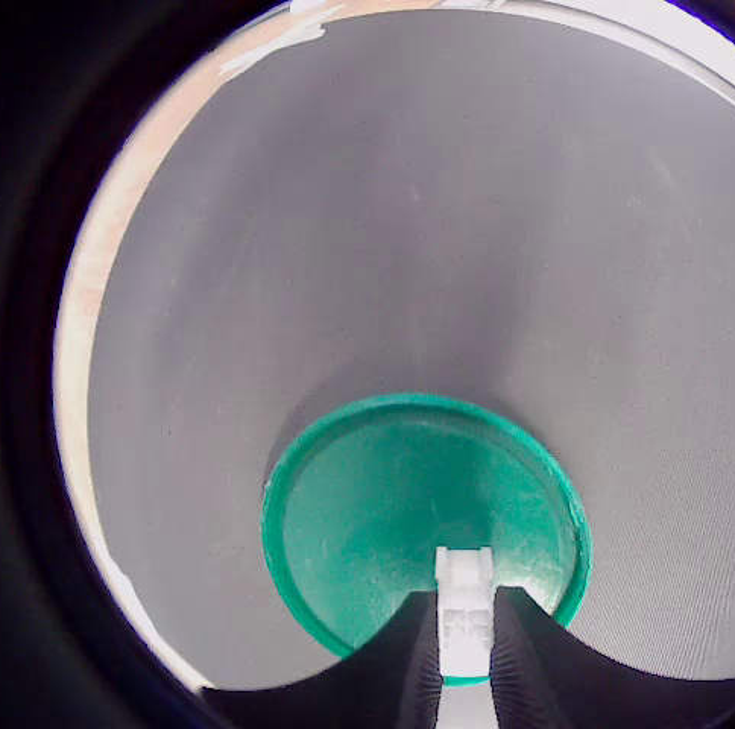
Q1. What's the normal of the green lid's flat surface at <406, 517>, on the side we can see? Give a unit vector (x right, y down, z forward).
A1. [-0.20, -0.12, -0.97]

